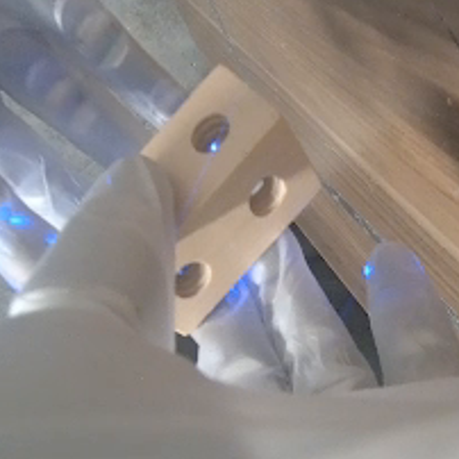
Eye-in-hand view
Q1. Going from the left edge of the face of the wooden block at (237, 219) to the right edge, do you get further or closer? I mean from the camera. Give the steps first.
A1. Normal (right, down, forward): x=0.38, y=0.34, z=-0.86
Result: further

